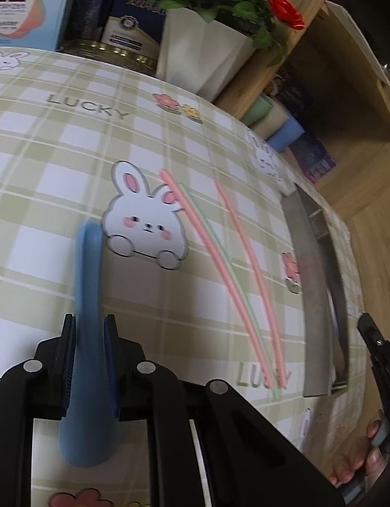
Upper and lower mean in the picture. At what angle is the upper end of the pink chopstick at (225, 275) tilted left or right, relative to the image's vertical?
27° left.
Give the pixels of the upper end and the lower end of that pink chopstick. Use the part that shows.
(161, 170) and (271, 388)
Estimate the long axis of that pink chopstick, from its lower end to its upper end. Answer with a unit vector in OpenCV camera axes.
x=-0.50, y=-0.86, z=0.05
